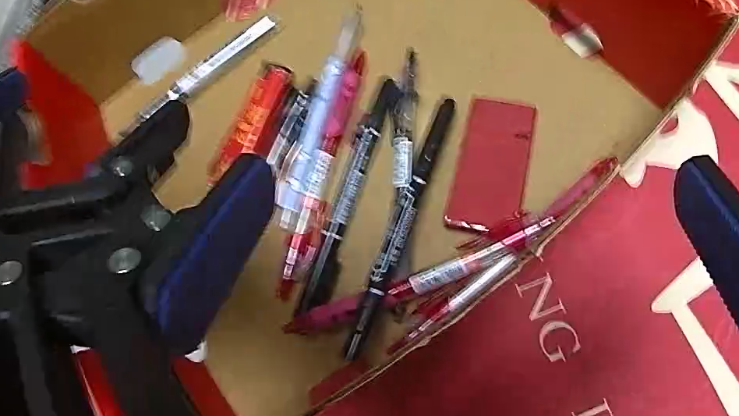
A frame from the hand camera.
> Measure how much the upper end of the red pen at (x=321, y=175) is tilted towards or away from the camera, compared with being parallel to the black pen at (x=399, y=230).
towards the camera by 3°
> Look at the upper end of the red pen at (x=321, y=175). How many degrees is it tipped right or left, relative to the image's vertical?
right by 16°
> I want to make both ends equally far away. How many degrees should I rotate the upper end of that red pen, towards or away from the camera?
turn it towards the camera by 11°
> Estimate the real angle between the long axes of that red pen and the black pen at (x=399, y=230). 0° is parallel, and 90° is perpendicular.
9°
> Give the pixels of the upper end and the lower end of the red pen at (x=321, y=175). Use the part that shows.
(x=361, y=50) and (x=287, y=301)
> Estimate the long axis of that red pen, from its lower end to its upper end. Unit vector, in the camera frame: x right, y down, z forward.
[0.25, -0.96, 0.15]
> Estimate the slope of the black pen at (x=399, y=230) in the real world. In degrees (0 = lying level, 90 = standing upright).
4°
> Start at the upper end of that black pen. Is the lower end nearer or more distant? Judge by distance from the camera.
nearer
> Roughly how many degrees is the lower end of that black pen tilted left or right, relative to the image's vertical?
left by 21°
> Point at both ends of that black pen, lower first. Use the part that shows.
(x=348, y=360) and (x=450, y=98)
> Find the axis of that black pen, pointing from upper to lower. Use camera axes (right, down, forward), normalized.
[-0.38, 0.90, -0.21]
